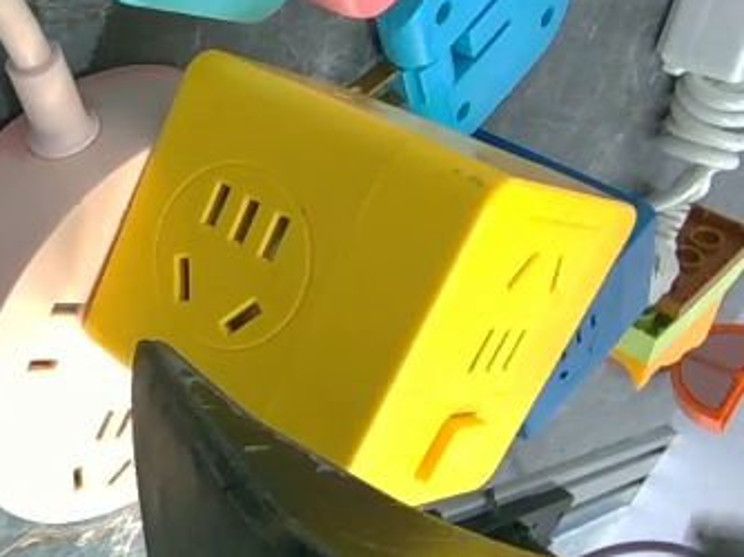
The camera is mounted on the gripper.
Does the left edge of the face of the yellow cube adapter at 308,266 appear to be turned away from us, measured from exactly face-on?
Yes
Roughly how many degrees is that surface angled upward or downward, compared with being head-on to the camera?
3 deg upward
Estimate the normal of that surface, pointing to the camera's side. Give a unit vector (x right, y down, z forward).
[-0.45, -0.03, -0.89]
